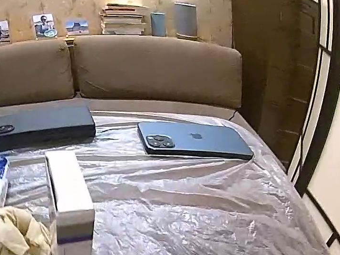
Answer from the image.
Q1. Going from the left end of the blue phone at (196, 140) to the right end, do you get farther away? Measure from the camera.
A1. Yes

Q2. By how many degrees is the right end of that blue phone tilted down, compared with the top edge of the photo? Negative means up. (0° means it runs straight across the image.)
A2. 4

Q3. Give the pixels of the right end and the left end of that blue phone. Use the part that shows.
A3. (253, 146) and (138, 138)

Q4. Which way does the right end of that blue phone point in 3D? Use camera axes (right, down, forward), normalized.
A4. [0.96, -0.01, 0.29]

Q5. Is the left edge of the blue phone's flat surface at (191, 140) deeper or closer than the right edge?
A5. Closer

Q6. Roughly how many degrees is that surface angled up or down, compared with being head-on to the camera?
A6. 62 degrees up

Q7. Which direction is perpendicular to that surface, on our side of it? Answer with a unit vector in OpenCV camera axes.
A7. [0.13, -0.89, -0.44]

